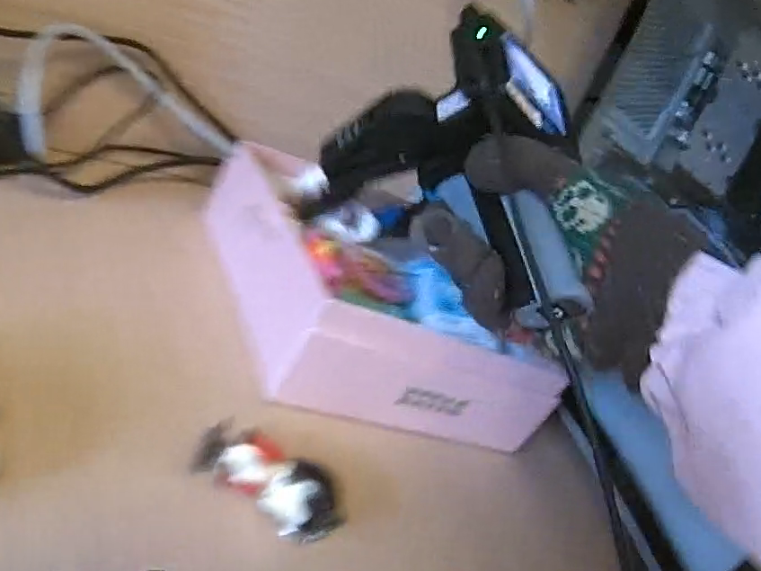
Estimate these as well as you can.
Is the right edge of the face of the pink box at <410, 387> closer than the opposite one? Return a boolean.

false

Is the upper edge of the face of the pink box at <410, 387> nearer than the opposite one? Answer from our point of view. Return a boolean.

true

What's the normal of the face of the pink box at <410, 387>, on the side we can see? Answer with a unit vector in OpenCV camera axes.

(0.36, 0.56, -0.74)

